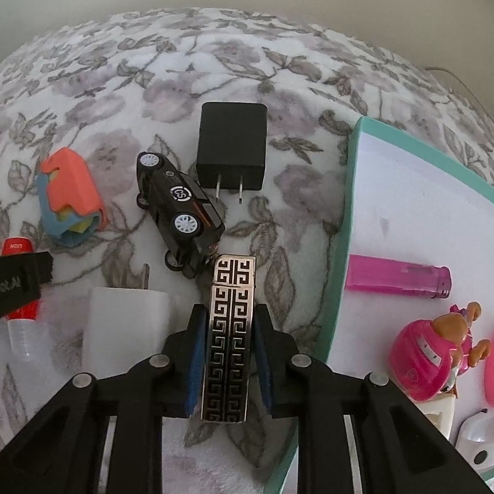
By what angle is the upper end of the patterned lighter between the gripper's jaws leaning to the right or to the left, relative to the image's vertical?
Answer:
To the right by 6 degrees
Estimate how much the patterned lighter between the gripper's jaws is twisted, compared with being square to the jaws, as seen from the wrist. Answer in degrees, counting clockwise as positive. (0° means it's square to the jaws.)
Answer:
7
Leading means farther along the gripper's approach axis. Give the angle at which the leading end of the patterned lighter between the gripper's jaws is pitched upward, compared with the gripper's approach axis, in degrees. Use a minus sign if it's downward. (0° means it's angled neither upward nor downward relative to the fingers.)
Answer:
54
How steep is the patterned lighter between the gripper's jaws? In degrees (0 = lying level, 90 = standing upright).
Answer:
1 degree
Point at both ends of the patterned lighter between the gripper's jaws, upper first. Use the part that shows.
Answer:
(x=238, y=254) and (x=221, y=422)
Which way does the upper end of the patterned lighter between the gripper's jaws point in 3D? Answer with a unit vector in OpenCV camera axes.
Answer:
(0.08, -0.93, 0.36)
